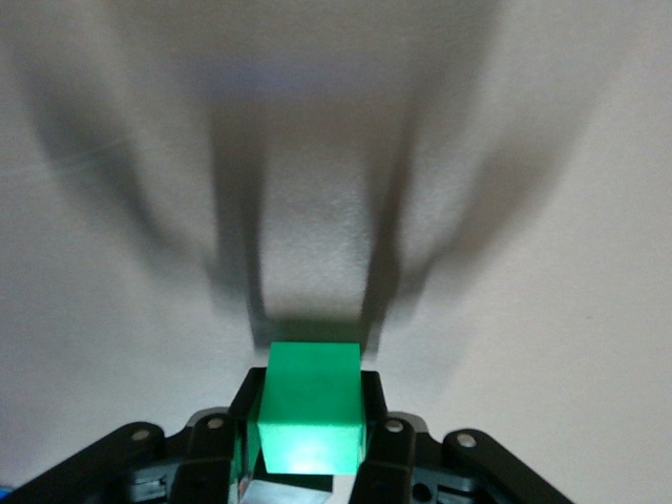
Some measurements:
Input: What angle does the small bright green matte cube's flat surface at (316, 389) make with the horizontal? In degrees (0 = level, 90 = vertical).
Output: 88°.
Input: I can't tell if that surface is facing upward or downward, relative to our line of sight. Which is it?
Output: Up.
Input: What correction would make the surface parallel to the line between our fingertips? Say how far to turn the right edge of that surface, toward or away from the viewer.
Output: Turn it toward the viewer by 3°.
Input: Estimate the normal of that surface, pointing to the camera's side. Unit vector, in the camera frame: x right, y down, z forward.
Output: x=0.03, y=-0.81, z=-0.59
